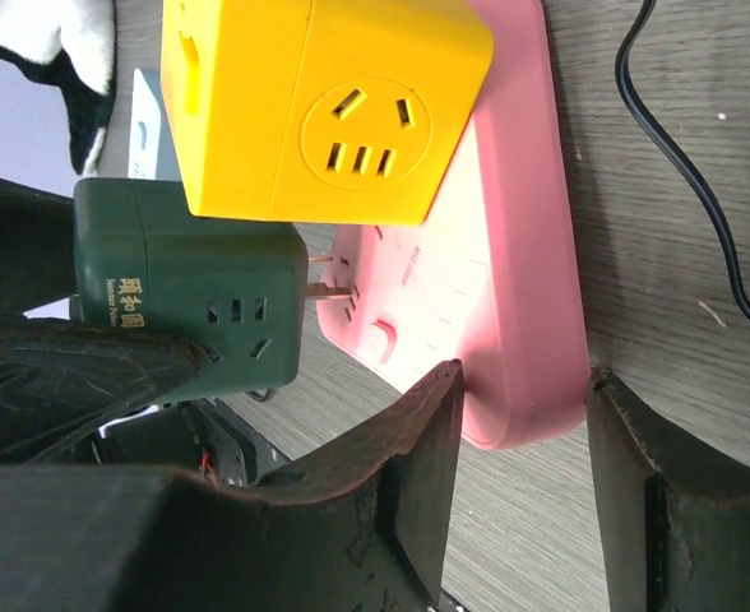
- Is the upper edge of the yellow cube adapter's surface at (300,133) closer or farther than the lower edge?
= closer
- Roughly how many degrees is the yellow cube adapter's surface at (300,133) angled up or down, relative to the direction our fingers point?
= 3° down
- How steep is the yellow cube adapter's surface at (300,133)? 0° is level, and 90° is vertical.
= 73°
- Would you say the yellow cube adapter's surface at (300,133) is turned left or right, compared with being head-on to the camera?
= right
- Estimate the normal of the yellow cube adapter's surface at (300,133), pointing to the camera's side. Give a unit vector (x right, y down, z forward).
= (0.24, 0.72, -0.65)
